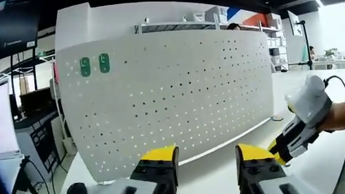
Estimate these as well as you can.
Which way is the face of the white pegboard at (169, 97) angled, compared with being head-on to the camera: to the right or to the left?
right

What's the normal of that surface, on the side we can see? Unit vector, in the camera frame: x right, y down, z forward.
(0.30, 0.13, -0.95)

